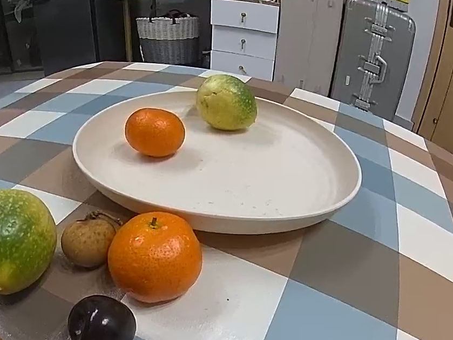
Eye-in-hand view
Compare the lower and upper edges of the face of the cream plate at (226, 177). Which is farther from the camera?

The upper edge

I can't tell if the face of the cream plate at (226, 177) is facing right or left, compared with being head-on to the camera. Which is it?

Right

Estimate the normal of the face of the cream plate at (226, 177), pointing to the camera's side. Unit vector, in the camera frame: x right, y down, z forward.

x=0.10, y=-0.85, z=-0.51

